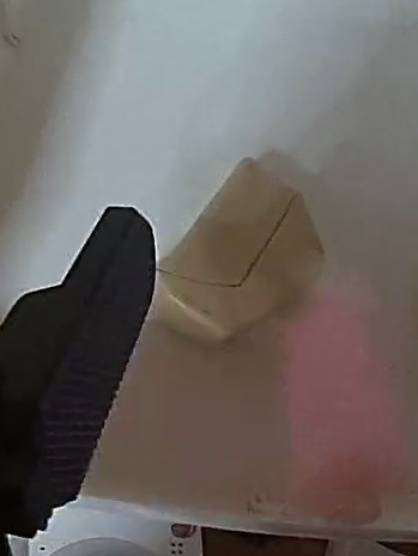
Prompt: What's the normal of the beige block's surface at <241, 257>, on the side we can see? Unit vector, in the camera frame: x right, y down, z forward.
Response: x=0.24, y=-0.28, z=-0.93

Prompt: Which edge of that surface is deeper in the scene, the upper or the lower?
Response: upper

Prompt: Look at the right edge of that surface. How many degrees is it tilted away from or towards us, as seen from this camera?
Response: 17° away

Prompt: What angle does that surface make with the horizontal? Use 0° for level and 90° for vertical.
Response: 4°

